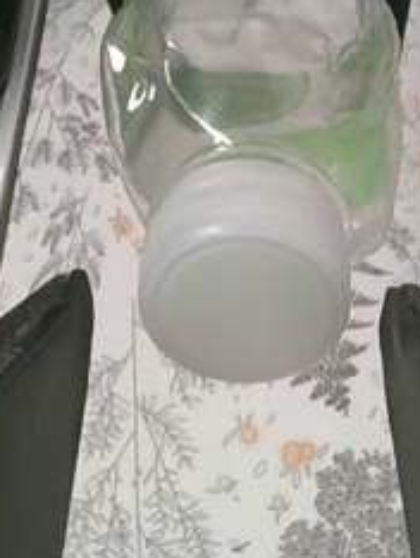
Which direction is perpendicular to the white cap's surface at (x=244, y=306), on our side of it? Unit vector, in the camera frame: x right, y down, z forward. [0.01, 0.63, -0.78]
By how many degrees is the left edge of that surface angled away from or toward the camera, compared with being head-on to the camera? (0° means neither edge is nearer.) 3° toward the camera.
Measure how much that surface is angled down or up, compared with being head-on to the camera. 41° down.
